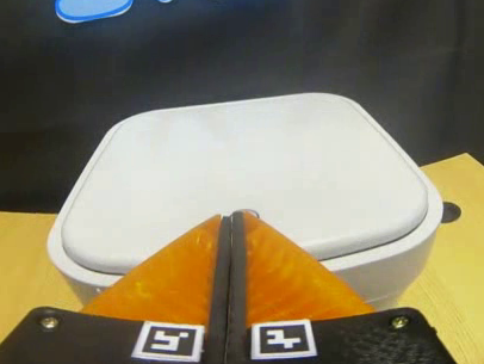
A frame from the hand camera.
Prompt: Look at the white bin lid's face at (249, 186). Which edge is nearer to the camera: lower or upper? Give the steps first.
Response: Normal (right, down, forward): x=-0.08, y=-0.79, z=-0.61
Result: lower

